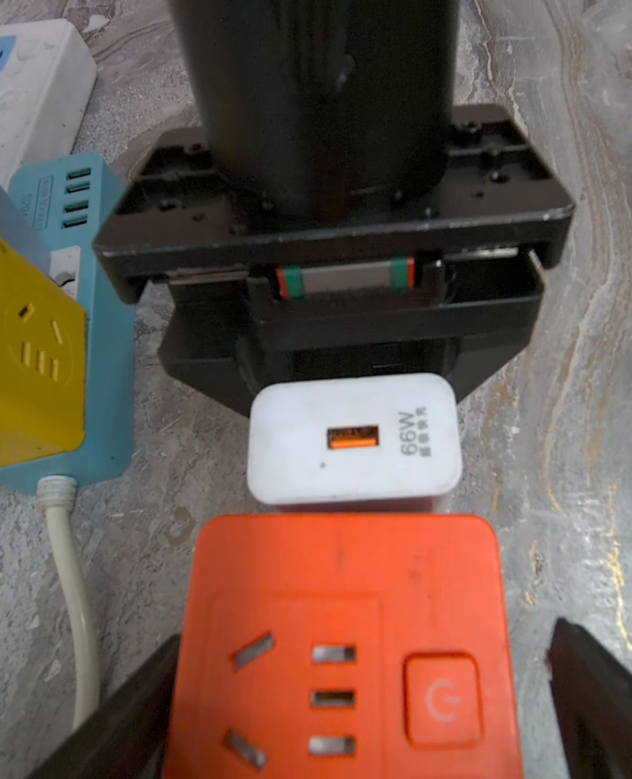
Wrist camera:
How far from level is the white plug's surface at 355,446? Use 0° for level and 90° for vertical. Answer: 2°
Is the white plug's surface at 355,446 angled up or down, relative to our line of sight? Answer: up
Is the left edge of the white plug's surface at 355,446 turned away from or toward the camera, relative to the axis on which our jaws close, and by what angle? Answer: away by 2°
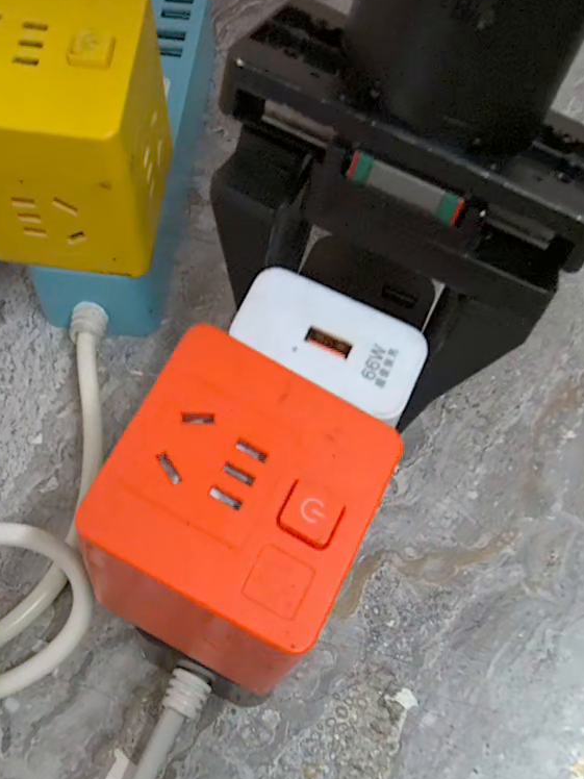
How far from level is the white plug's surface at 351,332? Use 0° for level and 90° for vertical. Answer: 10°
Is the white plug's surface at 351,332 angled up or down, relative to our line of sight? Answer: up
